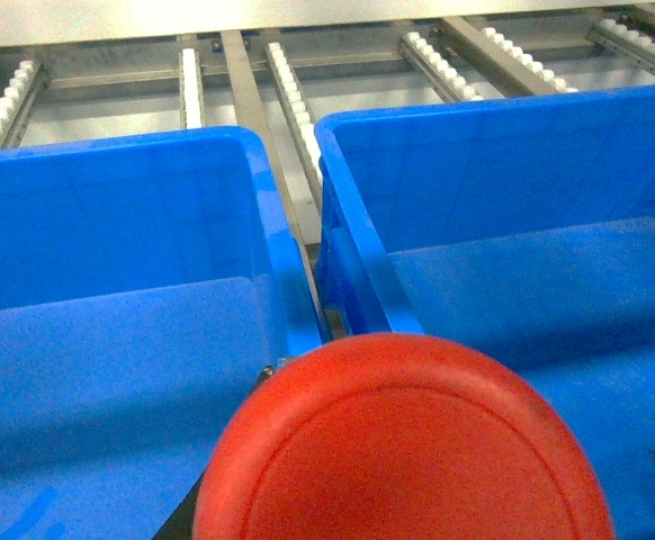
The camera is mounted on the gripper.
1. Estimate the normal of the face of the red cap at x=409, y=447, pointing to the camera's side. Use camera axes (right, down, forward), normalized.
x=0.07, y=-0.35, z=-0.93
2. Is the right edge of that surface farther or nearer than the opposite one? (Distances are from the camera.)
Farther.
